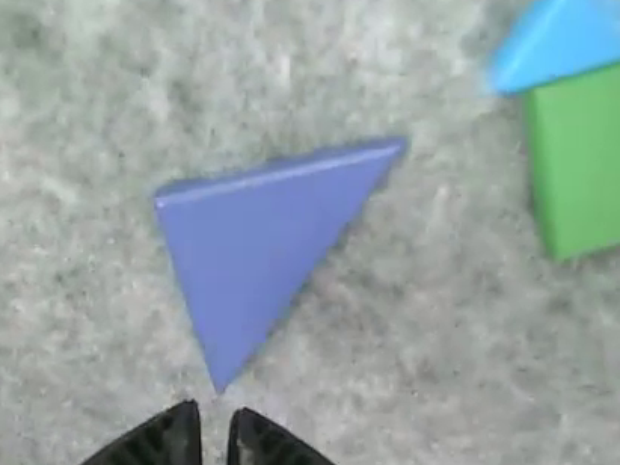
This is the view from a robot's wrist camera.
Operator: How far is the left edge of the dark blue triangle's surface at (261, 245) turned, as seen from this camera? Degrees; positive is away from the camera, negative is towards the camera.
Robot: -7
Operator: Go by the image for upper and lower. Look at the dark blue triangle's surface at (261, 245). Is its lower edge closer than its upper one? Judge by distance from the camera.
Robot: no
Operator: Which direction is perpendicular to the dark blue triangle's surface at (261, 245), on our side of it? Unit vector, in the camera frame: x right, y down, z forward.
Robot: (0.17, 0.42, -0.89)
